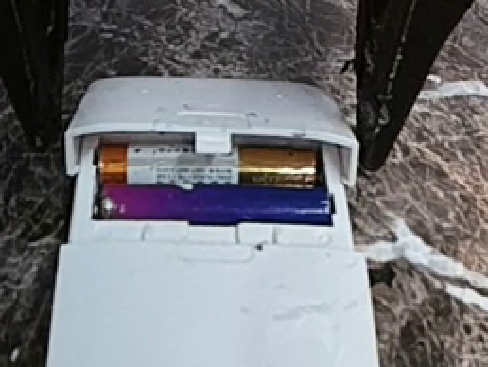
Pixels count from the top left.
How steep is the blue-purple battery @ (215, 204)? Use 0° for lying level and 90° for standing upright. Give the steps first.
Ends: right (330, 210); left (99, 203)
Axis, left to right (right, down, forward): [1.00, 0.03, 0.06]
Up: [0.09, -0.63, -0.77]
Result: 1°.

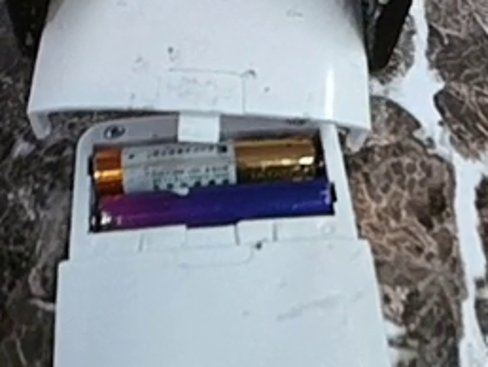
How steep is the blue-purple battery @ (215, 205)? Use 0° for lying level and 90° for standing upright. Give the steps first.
Ends: left (98, 219); right (332, 196)
Axis, right to left (right, down, forward): [-0.99, 0.09, -0.06]
Up: [-0.01, -0.60, -0.80]
Result: 0°.

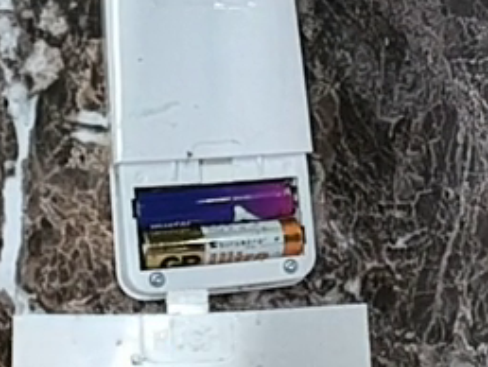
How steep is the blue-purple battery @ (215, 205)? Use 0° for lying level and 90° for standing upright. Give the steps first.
Ends: right (295, 197); left (135, 211)
Axis, left to right (right, down, forward): [0.96, -0.08, 0.26]
Up: [0.28, -0.10, -0.96]
Result: 1°.

